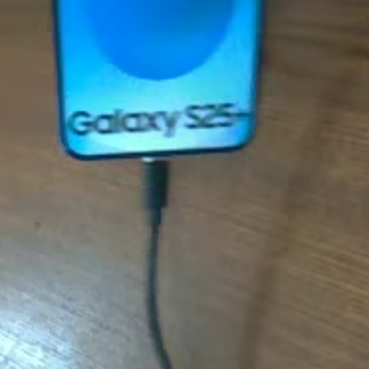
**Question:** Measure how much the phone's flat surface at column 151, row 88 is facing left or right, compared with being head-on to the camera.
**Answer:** 9° right

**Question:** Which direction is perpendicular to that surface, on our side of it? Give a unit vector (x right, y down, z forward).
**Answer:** [0.21, 0.12, -0.97]

